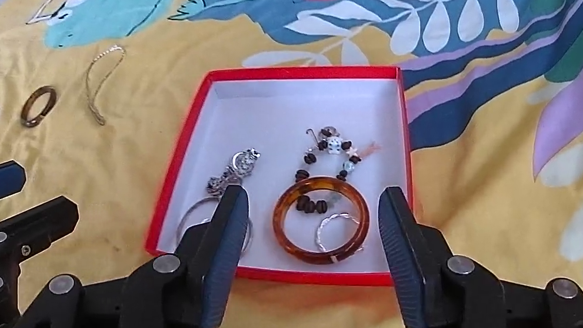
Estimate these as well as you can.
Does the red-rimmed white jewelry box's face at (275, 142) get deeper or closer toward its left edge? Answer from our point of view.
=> deeper
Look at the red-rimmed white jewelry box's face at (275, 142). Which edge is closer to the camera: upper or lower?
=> the lower edge
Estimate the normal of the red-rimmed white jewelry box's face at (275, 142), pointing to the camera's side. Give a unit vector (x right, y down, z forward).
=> (-0.17, -0.56, -0.81)
